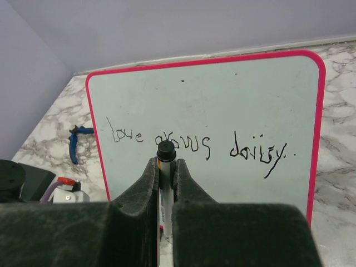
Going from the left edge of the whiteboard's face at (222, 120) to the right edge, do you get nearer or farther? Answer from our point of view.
nearer
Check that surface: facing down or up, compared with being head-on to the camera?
down
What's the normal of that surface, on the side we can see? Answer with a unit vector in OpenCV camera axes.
x=-0.46, y=0.28, z=-0.84
